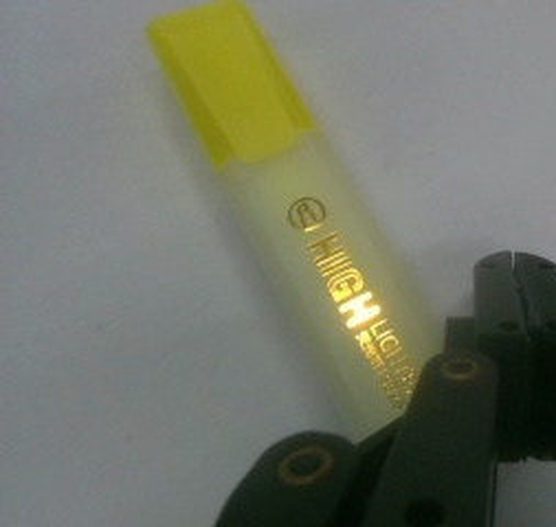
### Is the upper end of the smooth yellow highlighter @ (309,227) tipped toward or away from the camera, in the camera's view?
away

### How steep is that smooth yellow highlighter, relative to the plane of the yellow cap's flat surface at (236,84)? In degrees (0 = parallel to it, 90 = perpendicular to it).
7 degrees

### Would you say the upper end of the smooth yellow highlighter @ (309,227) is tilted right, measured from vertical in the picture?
nope

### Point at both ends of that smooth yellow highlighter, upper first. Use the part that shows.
(191,7) and (409,409)

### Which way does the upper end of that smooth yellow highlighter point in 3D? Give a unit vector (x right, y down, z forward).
(-0.43, -0.87, 0.26)

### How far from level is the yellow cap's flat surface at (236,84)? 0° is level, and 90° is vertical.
12 degrees

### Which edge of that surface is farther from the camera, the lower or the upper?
upper

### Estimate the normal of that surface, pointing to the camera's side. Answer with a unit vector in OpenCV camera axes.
(-0.08, -0.11, -0.99)

